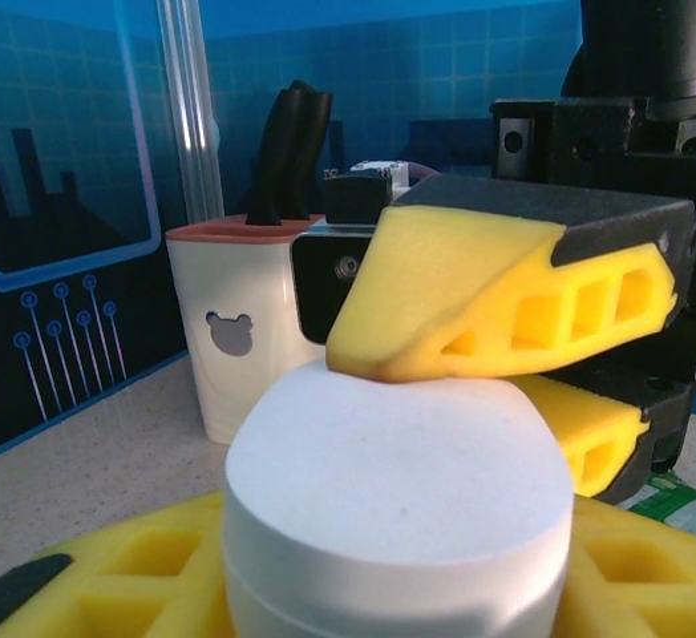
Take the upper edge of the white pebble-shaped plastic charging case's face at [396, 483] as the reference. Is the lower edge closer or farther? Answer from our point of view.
Closer

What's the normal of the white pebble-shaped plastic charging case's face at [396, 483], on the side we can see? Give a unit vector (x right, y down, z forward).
[0.03, -0.91, -0.41]

